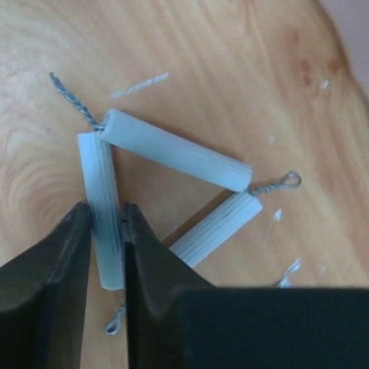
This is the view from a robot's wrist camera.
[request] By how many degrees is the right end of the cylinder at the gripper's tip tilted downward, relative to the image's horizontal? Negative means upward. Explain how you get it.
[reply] Ends: right 249,182; left 102,123
Result: 22
